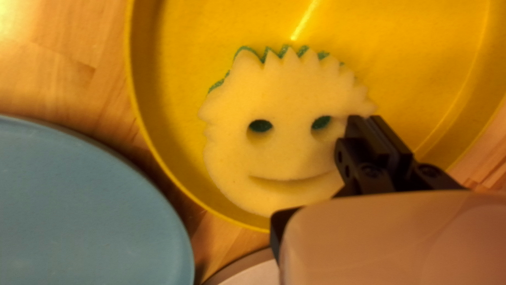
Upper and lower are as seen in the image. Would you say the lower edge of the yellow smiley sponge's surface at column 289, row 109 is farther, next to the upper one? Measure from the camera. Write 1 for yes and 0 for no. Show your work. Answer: Normal (right, down, forward): (0.11, 0.41, -0.91)
Result: 1
